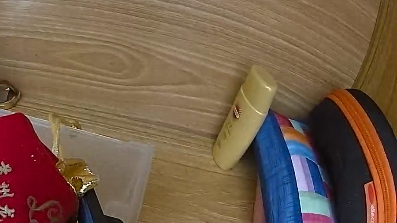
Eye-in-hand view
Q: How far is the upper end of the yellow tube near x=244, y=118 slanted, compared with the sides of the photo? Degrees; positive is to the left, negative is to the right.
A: -27
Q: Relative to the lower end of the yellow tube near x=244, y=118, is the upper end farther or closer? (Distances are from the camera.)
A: Closer.
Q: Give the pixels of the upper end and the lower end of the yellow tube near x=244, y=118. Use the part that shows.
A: x=267, y=68 and x=217, y=166
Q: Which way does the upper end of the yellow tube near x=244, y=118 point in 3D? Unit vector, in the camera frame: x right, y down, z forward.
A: (0.34, -0.78, -0.53)
